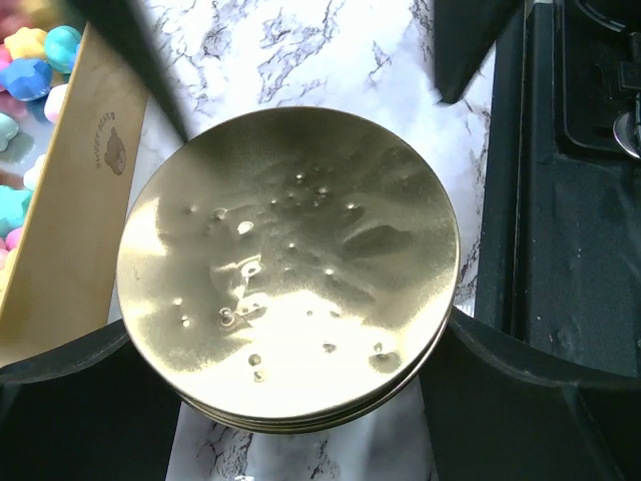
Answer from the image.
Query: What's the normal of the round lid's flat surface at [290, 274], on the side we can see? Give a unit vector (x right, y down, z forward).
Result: (-0.04, -0.43, -0.90)
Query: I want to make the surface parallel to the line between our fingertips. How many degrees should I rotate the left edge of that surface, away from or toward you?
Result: Turn it toward me by 2°
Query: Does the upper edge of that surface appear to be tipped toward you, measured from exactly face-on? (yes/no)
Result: No
